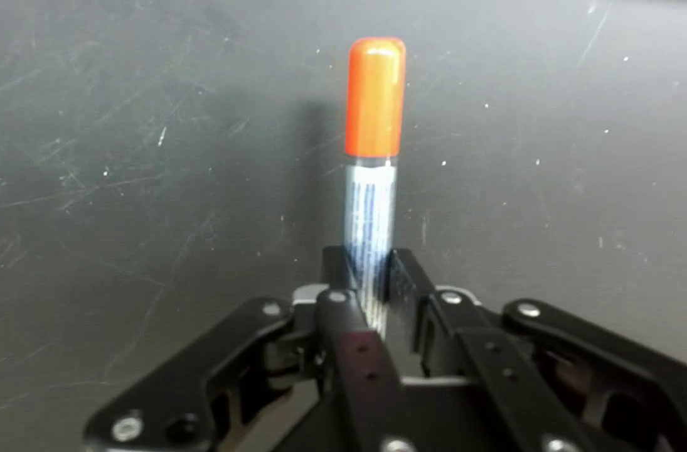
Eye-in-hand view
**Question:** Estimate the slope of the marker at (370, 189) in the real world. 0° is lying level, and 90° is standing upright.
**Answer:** 0°

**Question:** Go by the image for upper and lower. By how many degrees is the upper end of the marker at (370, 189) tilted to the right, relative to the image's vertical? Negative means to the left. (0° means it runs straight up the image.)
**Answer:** 2

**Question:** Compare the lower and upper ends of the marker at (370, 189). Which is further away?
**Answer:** lower

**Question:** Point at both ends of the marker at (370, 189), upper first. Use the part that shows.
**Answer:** (375, 37) and (366, 333)

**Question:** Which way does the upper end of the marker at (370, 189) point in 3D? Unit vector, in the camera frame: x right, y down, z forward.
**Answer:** x=0.01, y=-0.96, z=-0.30

